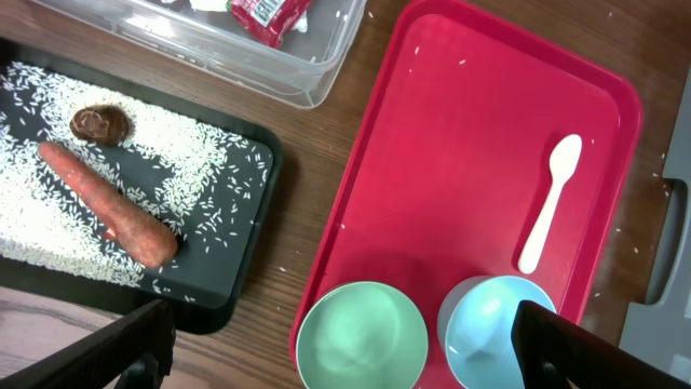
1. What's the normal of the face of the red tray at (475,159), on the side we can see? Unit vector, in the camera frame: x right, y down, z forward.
[0.16, 0.01, -0.99]
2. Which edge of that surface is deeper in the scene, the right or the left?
The right edge
